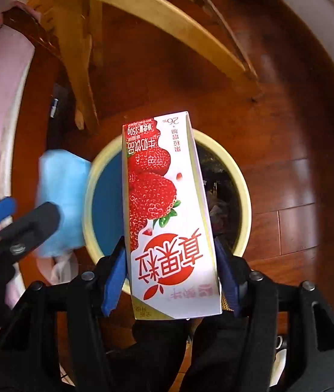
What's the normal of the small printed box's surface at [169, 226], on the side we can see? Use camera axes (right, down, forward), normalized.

[-0.16, -0.30, -0.94]

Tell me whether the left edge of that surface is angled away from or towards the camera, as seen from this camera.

away from the camera

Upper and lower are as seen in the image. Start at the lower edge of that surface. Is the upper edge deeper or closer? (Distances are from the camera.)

deeper

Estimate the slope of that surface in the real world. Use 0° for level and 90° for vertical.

18°

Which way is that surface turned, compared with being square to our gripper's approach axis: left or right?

left

